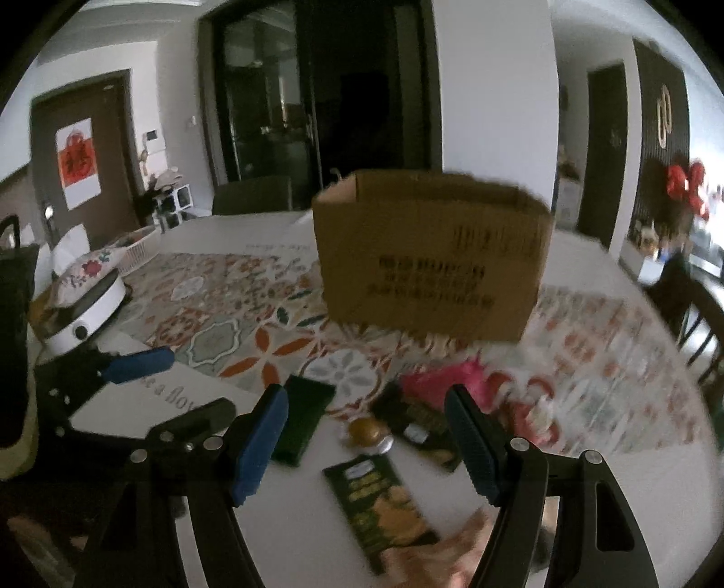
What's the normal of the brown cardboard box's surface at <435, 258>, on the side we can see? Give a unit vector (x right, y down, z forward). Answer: x=-0.29, y=0.57, z=-0.77
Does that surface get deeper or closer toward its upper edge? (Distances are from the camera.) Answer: closer
